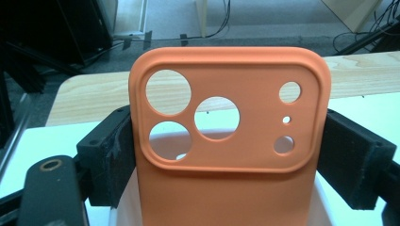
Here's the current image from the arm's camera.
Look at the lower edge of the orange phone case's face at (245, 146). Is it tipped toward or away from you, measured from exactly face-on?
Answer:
Away from me.
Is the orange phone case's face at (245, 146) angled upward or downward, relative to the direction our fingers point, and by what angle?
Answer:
Upward by 3°.
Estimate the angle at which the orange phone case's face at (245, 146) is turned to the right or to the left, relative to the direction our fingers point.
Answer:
To the left by 2°.
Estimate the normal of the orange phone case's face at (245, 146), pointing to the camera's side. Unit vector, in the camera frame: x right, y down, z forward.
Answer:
x=-0.03, y=0.26, z=-0.96
